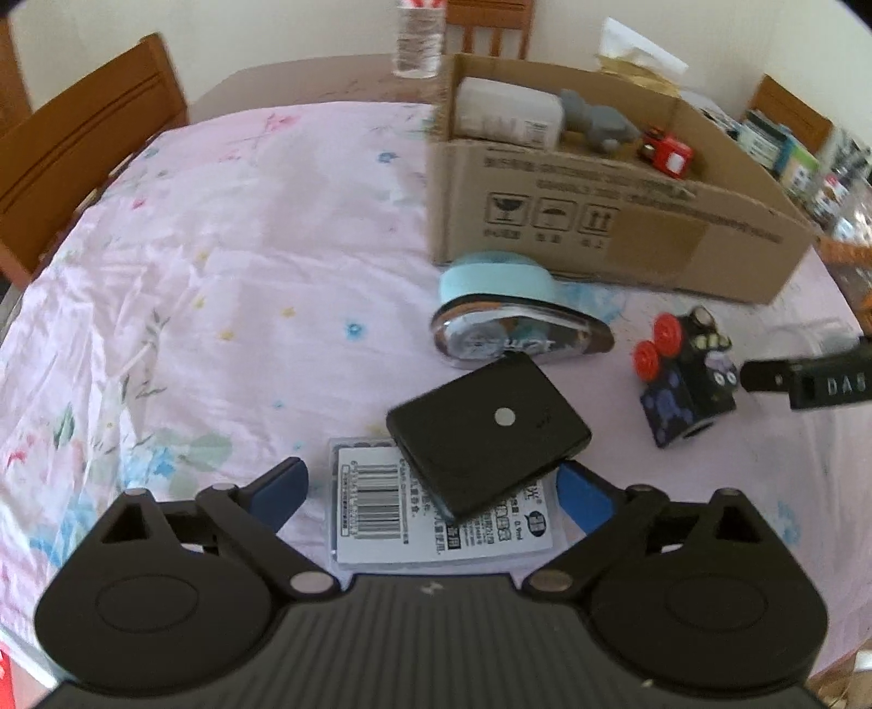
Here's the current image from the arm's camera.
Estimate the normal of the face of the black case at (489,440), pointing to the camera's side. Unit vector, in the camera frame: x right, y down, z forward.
x=-0.07, y=-0.58, z=-0.81
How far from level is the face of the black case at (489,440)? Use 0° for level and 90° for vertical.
7°
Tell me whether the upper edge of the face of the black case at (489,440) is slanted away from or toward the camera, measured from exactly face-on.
Away
